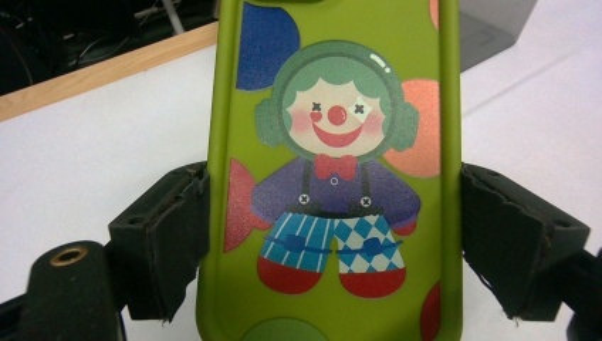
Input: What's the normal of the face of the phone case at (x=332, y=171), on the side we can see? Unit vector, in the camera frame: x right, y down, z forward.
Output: x=0.01, y=-0.11, z=-0.99
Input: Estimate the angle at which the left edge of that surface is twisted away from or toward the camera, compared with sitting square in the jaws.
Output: Toward by 1°.
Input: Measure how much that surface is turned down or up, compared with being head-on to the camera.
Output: Up by 6°.
